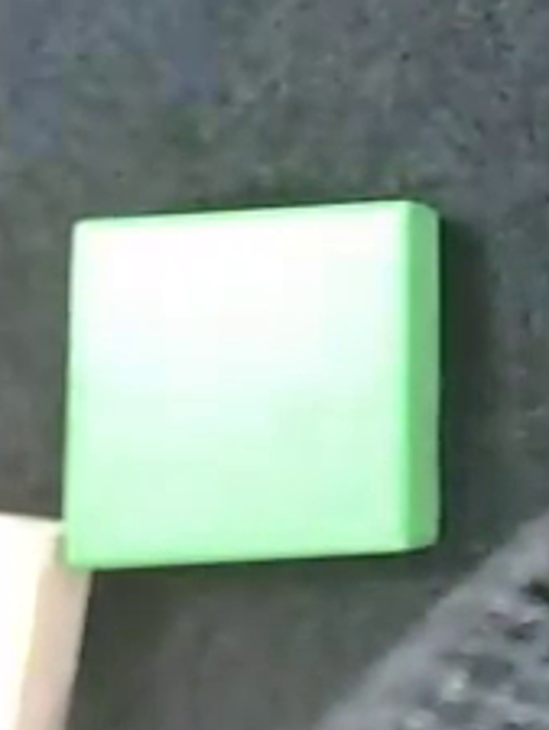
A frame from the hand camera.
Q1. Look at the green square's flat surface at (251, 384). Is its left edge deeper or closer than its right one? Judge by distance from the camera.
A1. Deeper.

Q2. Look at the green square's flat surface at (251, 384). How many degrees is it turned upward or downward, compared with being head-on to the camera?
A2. 2° up.

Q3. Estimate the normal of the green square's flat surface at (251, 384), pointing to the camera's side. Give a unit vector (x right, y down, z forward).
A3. [-0.45, -0.04, -0.89]

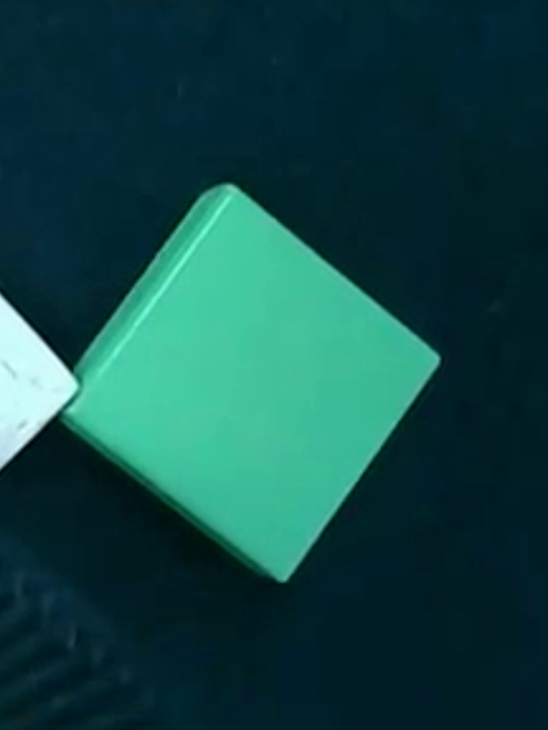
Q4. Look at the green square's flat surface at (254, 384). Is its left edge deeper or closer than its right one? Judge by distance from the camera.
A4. Closer.

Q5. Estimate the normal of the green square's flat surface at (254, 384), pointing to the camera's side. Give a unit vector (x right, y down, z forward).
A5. [0.45, 0.04, -0.89]

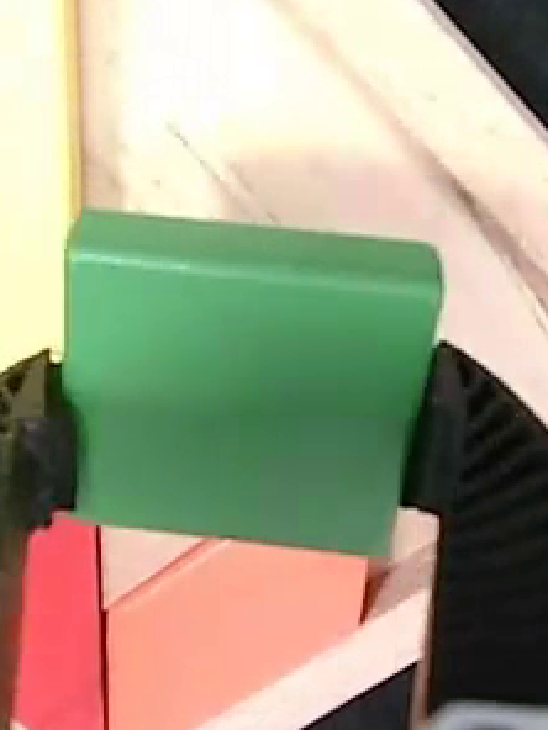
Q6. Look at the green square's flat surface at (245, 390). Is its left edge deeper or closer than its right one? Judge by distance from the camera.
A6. Deeper.

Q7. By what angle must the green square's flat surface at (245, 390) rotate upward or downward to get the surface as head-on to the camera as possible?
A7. Turn it 33° up.

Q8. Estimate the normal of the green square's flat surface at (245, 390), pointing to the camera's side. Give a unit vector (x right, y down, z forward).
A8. [-0.11, 0.53, -0.84]

